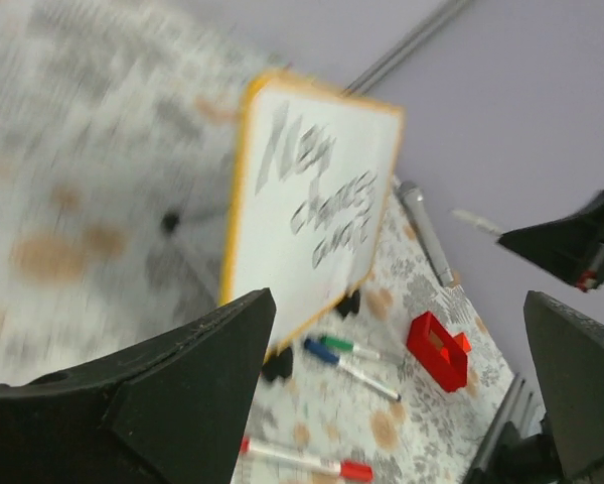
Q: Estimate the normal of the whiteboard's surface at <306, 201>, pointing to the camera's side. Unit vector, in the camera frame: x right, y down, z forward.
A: x=0.86, y=0.27, z=-0.43
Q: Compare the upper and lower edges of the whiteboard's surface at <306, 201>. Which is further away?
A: lower
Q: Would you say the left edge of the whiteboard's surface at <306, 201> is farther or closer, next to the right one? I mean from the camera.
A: closer
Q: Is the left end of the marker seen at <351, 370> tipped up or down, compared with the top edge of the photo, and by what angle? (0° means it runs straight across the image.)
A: up by 32 degrees
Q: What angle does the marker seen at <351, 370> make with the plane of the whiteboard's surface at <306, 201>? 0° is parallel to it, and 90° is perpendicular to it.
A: 38 degrees
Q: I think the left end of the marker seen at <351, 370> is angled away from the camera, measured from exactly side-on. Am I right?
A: no
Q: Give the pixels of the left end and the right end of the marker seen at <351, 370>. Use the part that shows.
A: <304, 341> and <400, 400>
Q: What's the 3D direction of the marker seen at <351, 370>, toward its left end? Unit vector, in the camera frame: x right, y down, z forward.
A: x=-0.72, y=-0.58, z=-0.38
